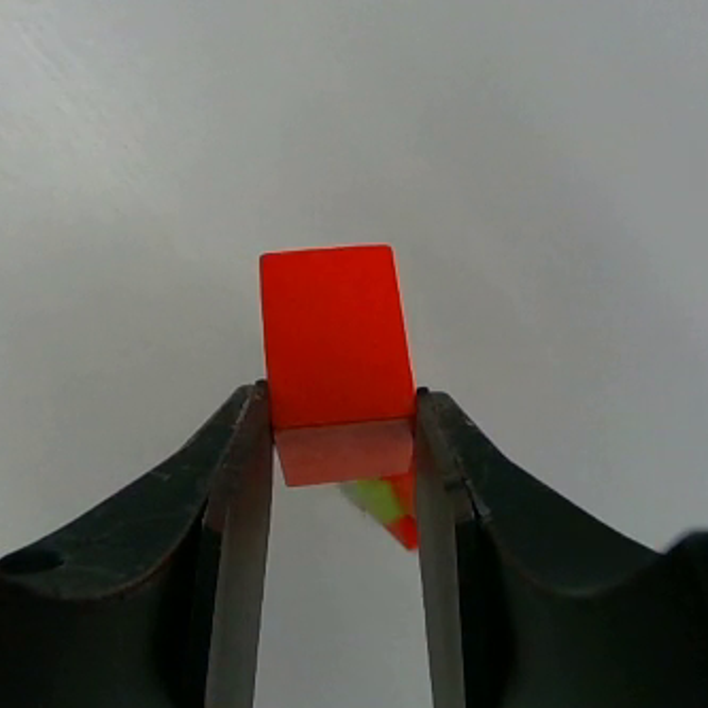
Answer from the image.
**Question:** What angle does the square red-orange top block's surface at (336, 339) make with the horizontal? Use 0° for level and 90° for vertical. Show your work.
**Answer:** Normal (right, down, forward): x=0.09, y=-0.34, z=-0.94
Up: x=0.30, y=0.15, z=-0.94
Result: 31 degrees

